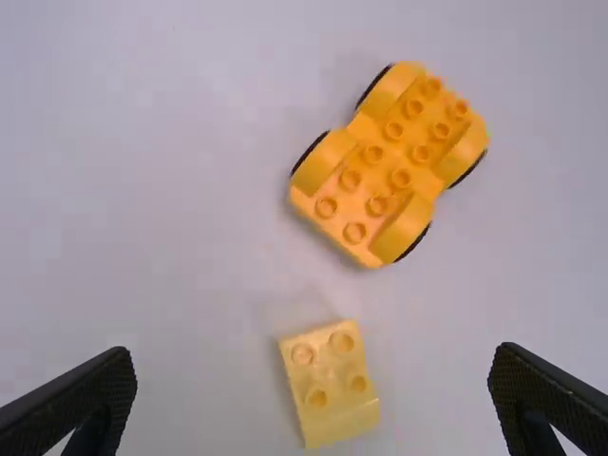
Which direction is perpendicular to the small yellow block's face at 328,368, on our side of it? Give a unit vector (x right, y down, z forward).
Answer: x=0.13, y=-0.21, z=-0.97
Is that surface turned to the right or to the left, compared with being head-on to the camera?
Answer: to the right
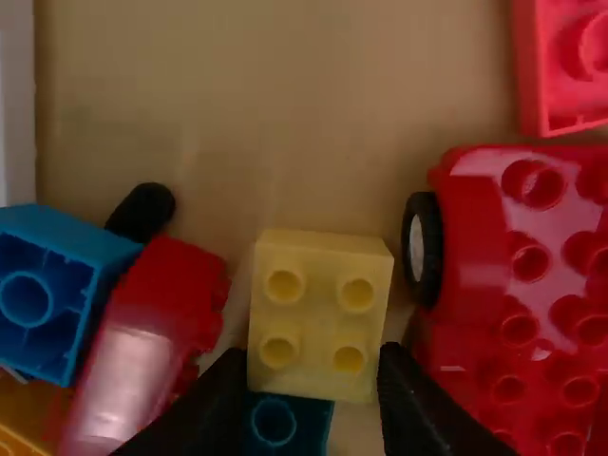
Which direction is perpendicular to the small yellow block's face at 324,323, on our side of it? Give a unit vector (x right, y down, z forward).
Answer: x=-0.05, y=0.07, z=-1.00
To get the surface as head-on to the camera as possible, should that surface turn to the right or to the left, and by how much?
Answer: 0°
